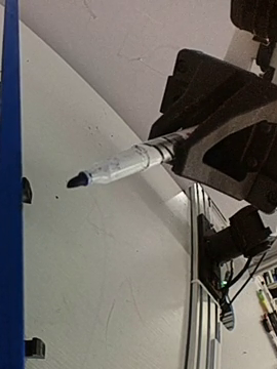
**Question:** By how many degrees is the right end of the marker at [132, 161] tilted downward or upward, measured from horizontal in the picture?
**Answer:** 24 degrees up

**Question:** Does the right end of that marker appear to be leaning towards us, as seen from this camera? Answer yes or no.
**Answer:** no

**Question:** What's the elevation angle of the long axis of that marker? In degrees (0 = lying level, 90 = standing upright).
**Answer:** 21 degrees

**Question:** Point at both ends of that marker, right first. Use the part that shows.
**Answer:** [196, 133] and [68, 189]

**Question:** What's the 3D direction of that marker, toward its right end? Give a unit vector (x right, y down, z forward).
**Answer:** x=0.63, y=-0.32, z=0.71

